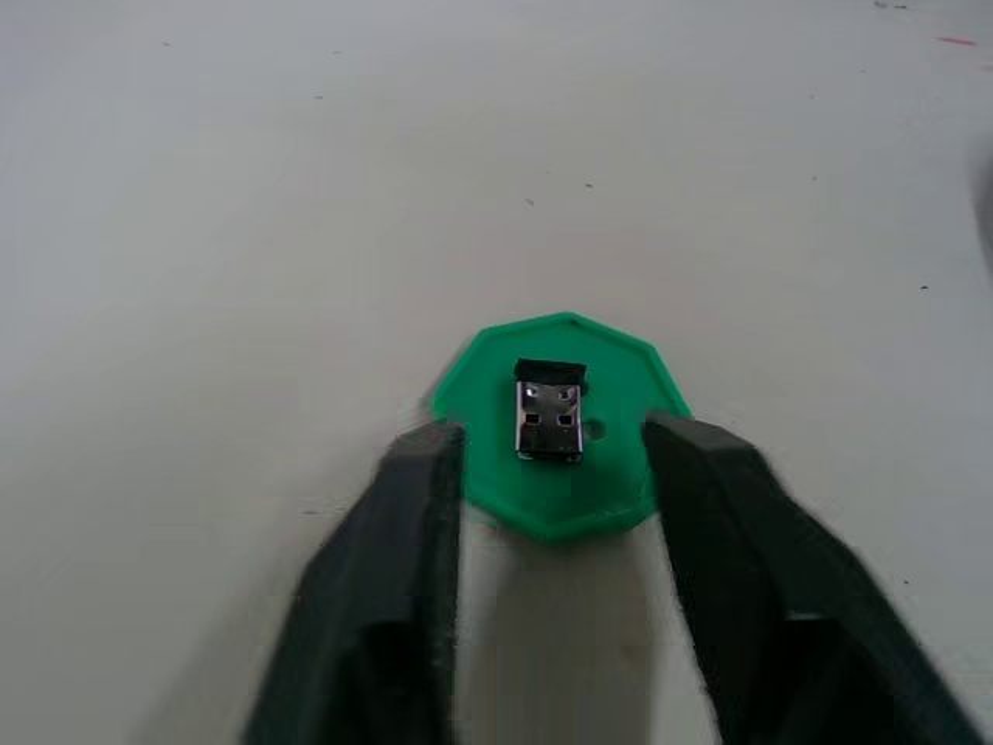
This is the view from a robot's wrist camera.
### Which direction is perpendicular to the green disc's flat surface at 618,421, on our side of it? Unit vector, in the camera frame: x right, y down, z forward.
[0.00, -0.62, -0.78]

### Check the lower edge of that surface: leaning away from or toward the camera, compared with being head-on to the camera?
toward

